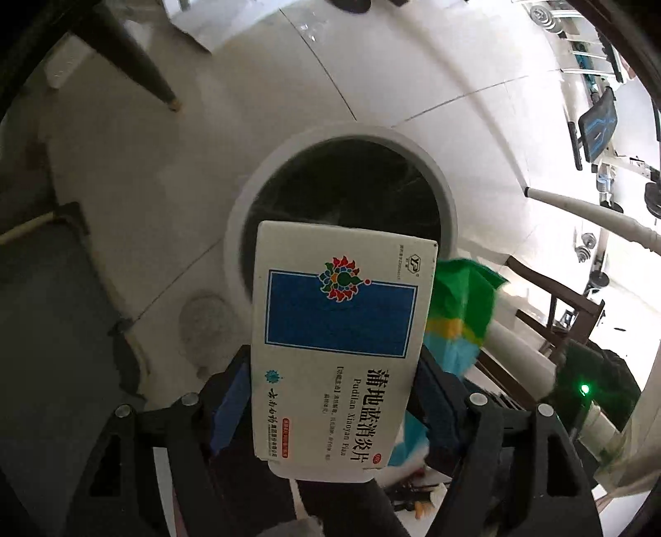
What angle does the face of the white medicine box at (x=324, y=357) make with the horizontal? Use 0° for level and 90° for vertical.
25°
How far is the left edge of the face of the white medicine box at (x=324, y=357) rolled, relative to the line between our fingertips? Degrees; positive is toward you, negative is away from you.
-1
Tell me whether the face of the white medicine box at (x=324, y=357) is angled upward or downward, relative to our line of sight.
down
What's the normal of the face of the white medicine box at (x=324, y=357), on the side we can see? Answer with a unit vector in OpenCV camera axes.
(-0.01, 0.10, -1.00)
